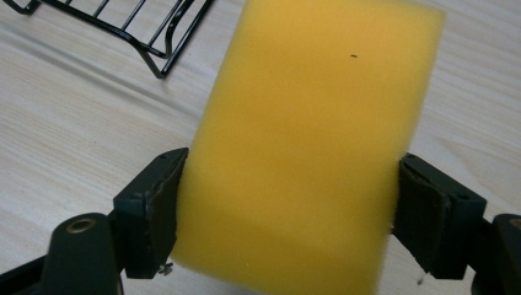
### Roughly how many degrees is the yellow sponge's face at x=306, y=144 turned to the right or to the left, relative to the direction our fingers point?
1 degree to the left

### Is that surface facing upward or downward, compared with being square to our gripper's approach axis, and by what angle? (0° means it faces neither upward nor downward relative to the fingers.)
25 degrees upward

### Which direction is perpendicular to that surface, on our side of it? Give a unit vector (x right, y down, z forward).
(0.00, -0.12, -0.99)

